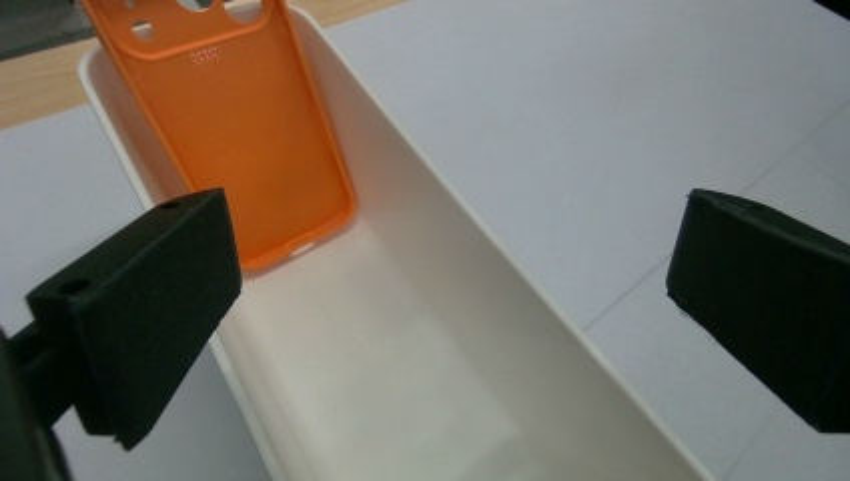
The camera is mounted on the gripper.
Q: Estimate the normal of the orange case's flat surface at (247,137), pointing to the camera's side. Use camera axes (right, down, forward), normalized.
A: [0.51, 0.34, -0.79]
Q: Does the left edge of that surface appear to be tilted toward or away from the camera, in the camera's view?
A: toward the camera
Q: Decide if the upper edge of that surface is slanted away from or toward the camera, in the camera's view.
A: toward the camera
